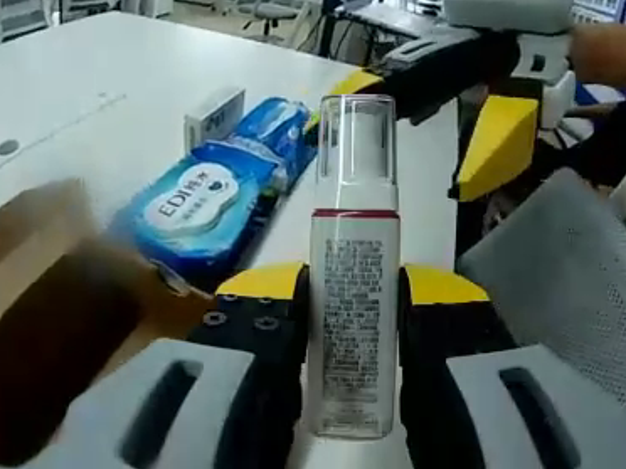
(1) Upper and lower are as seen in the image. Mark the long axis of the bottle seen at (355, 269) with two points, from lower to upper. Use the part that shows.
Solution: (352, 438) and (358, 96)
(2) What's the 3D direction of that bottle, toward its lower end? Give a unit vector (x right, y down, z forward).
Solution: [-0.04, 1.00, -0.01]
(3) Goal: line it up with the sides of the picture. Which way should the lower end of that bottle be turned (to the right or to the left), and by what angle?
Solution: Turn it right by 1 deg
